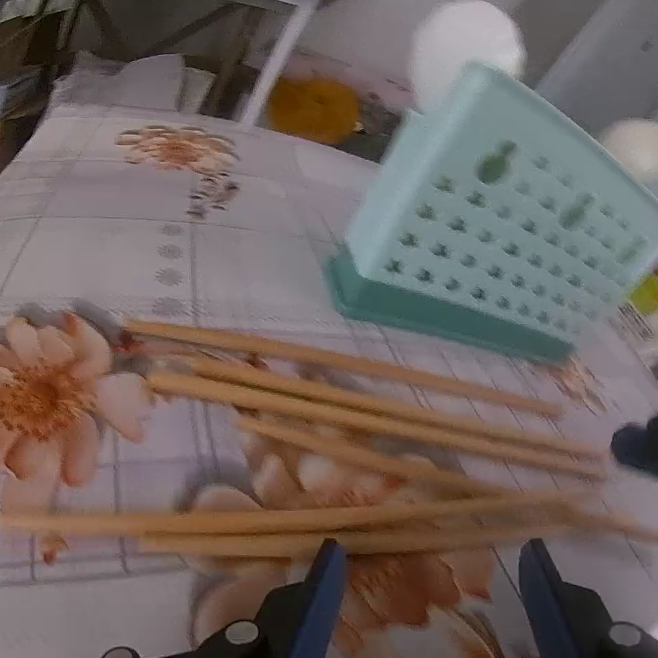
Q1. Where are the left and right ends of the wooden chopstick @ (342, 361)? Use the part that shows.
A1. (123, 324) and (561, 412)

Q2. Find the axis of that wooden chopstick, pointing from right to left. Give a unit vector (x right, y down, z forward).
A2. [-0.93, -0.22, -0.30]

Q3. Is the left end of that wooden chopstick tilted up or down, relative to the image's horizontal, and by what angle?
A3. up by 11°

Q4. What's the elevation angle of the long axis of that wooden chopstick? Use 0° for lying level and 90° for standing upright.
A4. 0°

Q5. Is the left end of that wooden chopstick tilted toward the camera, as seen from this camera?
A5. yes

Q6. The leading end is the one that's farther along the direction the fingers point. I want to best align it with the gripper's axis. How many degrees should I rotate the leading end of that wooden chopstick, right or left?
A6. turn it left by 60°

